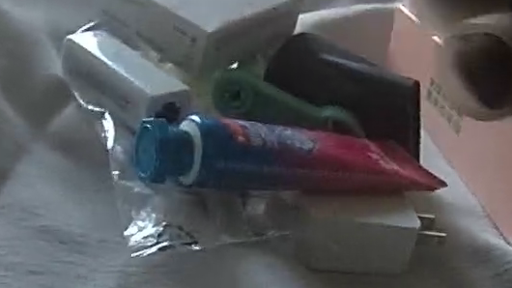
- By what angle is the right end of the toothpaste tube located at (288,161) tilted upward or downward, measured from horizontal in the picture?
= 6° downward
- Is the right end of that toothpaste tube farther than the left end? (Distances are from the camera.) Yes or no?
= Yes
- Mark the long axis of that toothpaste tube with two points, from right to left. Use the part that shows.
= (443,179) and (132,146)
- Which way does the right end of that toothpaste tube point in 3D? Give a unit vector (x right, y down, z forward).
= (0.86, 0.09, 0.51)
